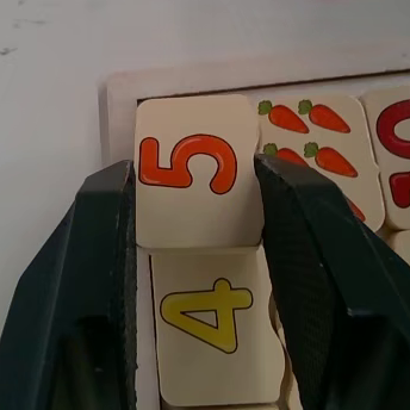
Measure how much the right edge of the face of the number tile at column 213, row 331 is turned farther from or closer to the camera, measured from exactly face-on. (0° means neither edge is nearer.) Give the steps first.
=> Normal (right, down, forward): [-0.01, -0.09, -1.00]
Result: 0°
